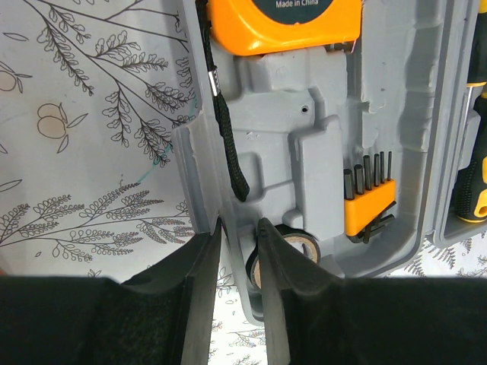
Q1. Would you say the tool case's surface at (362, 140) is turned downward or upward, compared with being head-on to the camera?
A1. Downward.

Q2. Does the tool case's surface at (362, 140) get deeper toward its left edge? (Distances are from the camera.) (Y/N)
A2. N

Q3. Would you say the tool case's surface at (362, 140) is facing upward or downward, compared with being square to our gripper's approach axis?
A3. Upward.

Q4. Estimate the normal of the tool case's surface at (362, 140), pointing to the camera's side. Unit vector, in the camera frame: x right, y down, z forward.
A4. (0.44, 0.32, -0.84)

